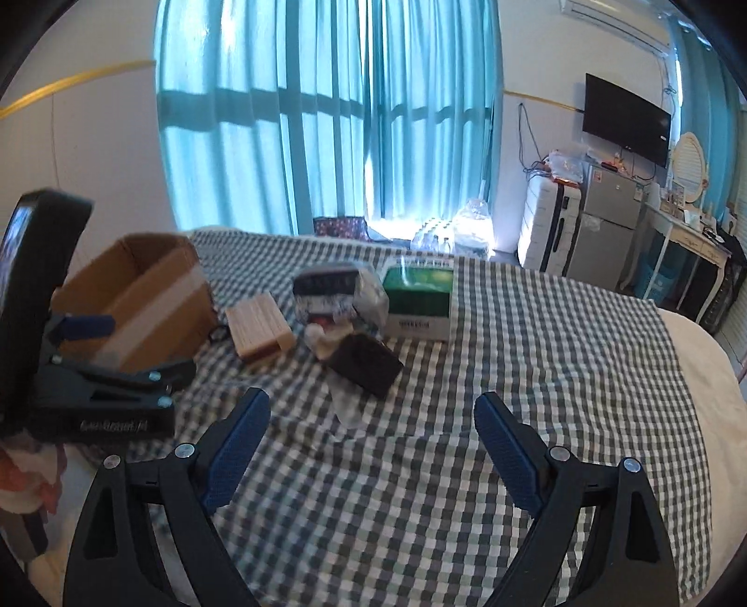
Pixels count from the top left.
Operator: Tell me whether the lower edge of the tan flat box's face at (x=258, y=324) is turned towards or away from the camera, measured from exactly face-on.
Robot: Towards.
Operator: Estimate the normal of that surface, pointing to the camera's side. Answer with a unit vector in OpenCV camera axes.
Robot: (-0.06, -0.77, -0.63)
